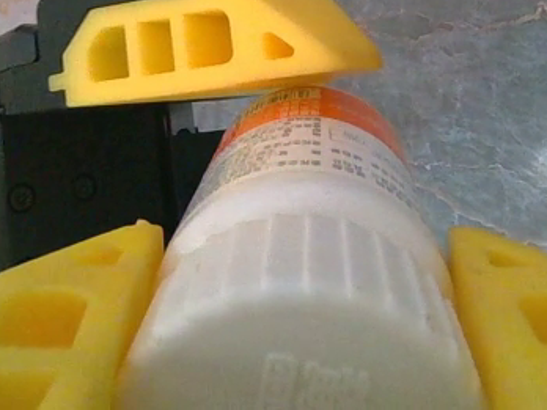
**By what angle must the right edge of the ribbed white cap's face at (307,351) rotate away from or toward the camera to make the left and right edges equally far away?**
turn it 3° away from the camera

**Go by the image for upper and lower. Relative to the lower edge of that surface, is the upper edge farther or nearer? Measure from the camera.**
nearer

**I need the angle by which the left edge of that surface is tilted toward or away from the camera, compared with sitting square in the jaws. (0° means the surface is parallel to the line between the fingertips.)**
3° away from the camera

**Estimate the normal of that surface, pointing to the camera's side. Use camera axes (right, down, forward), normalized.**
[-0.10, 0.26, -0.96]

